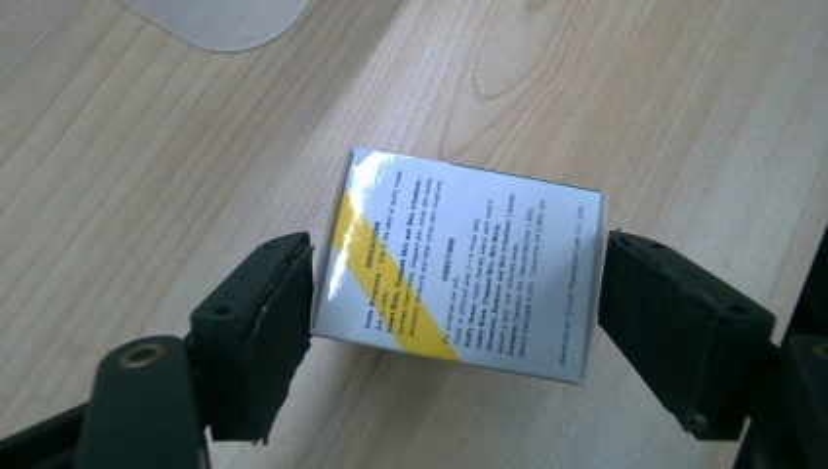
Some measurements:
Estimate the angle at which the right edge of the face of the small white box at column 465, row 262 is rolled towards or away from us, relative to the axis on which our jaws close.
0°
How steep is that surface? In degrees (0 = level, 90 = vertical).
3°
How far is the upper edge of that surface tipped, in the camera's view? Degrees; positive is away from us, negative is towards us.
4
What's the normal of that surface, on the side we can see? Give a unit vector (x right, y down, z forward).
x=0.01, y=-0.14, z=-0.99
